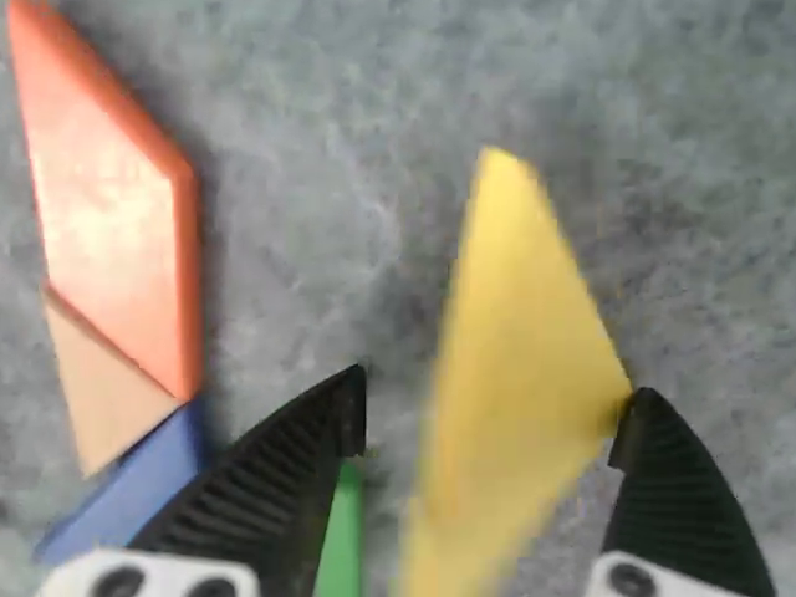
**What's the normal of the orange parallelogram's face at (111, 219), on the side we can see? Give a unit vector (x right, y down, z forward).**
[-0.12, 0.45, -0.88]

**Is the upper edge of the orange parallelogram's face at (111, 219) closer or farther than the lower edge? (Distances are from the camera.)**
closer

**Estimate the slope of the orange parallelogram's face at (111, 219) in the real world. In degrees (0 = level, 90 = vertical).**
5°

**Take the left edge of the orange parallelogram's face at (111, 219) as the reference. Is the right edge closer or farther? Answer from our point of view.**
closer

